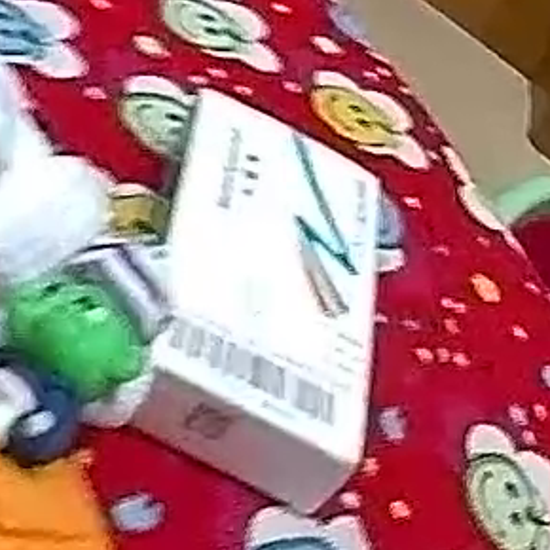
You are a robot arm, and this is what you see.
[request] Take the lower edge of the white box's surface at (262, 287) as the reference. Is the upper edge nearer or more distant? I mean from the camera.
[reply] More distant
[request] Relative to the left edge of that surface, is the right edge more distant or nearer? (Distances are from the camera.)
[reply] More distant
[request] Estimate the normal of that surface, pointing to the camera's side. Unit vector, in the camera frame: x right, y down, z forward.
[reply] (0.50, -0.62, -0.60)
